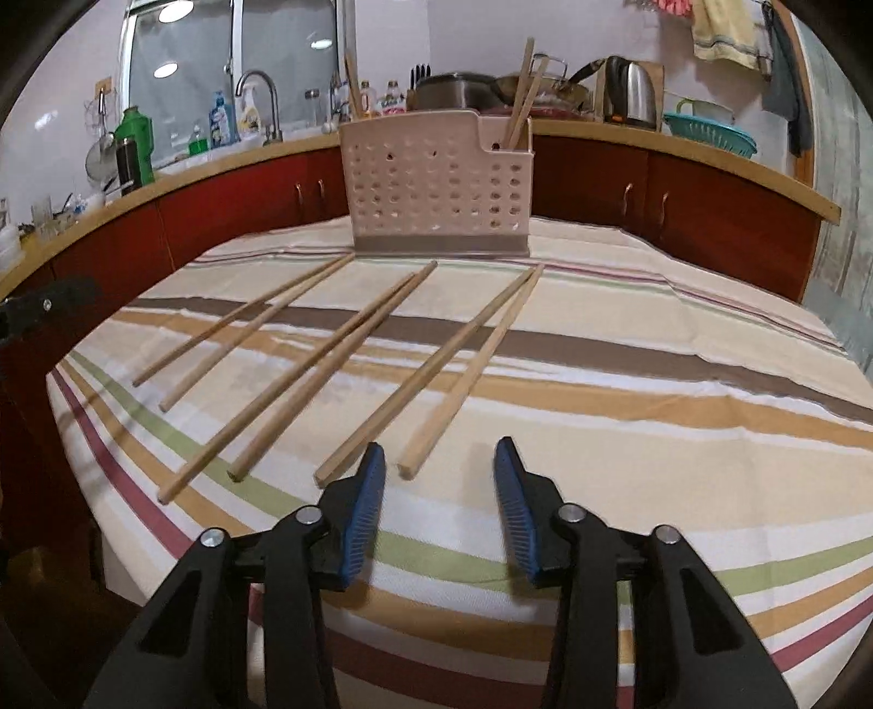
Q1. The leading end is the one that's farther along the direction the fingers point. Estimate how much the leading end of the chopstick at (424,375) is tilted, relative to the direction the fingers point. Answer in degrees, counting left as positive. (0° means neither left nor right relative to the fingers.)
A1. -35

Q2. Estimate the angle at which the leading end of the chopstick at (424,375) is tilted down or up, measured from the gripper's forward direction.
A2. 25° up

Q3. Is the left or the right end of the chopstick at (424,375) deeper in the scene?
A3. right

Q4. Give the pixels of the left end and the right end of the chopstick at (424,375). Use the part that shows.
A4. (316,483) and (532,267)

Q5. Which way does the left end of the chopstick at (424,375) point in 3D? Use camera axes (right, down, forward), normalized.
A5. [-0.53, 0.51, -0.67]

